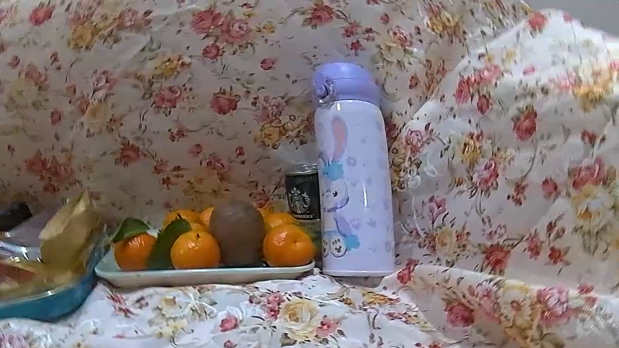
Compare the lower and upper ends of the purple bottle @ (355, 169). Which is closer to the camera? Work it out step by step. Ends: upper (344, 61); lower (359, 278)
Axis, lower to upper (right, down, forward): x=-0.03, y=-0.98, z=0.22
Result: Lower
